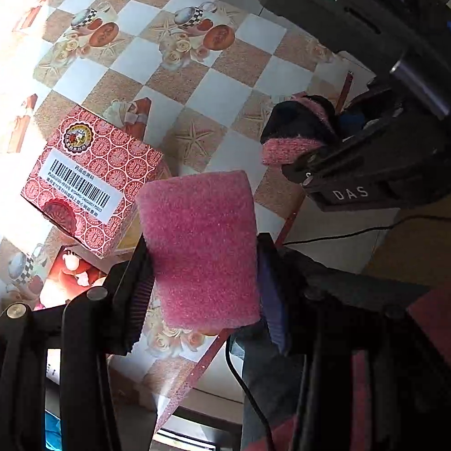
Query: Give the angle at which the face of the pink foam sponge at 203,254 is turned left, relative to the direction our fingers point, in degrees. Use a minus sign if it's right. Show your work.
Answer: Normal (right, down, forward): x=0.13, y=0.40, z=-0.91
Fingers: x=-0.08, y=-0.45, z=0.89
Result: -3
